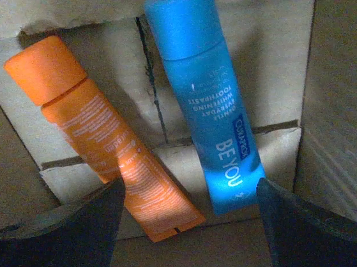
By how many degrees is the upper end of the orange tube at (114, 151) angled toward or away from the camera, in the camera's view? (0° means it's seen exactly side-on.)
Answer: Toward by 30°.
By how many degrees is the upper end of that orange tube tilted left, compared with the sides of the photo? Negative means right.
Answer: 40
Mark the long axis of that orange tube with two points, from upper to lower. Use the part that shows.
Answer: (28, 47) and (186, 237)
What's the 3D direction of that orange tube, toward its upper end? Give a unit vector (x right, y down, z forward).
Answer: (-0.45, -0.75, -0.48)
